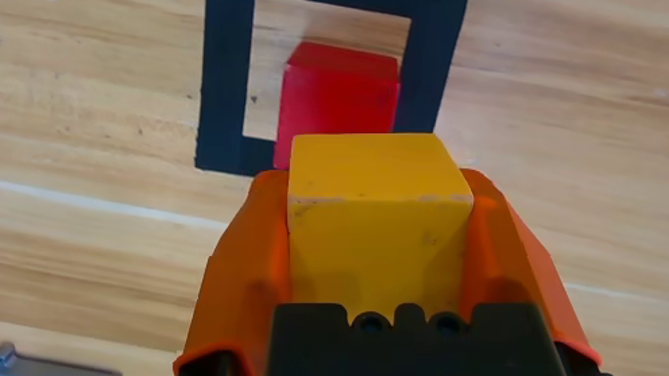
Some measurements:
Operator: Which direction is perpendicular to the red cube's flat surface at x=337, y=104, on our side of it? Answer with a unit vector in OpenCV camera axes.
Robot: [-0.08, 0.47, -0.88]
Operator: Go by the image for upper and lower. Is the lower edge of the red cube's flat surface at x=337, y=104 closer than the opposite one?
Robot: Nope.
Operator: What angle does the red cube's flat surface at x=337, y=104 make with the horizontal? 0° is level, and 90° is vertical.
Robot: 0°.
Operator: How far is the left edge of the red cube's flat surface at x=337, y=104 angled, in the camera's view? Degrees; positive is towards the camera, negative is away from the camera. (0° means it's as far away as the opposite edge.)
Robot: -5
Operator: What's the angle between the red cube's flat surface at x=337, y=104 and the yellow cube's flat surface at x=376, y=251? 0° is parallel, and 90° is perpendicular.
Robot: 6°.
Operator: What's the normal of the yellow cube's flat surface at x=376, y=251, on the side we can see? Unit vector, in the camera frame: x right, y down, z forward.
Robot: [0.01, 0.50, -0.87]
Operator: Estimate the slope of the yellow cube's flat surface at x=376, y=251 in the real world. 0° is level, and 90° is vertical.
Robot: 6°.
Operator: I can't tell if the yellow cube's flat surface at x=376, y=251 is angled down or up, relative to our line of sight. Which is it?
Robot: Down.
